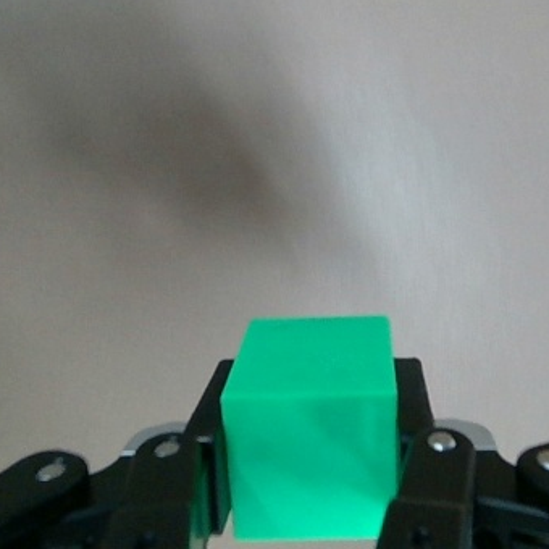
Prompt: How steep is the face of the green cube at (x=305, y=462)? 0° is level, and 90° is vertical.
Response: 7°

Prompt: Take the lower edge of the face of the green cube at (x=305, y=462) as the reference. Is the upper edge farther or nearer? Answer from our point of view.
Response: Nearer

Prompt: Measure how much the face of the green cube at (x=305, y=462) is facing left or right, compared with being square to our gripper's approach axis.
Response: Left by 1°

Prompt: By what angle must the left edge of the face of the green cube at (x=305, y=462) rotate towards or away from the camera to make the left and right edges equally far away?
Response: Turn it towards the camera by 6°

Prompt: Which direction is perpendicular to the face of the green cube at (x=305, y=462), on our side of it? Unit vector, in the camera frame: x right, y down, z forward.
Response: x=-0.15, y=0.27, z=-0.95

